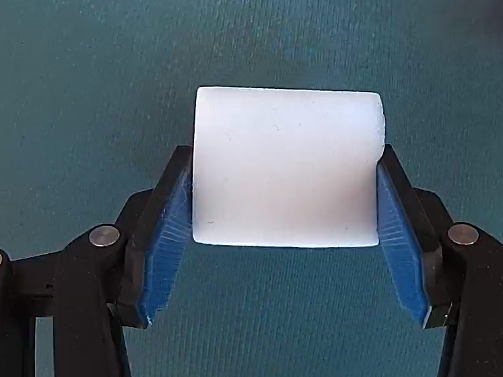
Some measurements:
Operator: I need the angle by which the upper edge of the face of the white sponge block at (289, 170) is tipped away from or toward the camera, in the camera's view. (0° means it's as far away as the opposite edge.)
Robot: 3° toward the camera.
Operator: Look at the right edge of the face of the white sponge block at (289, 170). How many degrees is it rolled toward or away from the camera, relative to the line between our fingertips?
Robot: 4° away from the camera.
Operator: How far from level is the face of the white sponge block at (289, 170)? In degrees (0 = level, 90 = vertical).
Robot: 2°.
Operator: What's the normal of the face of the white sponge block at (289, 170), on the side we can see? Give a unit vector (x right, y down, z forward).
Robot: x=0.01, y=0.10, z=-1.00
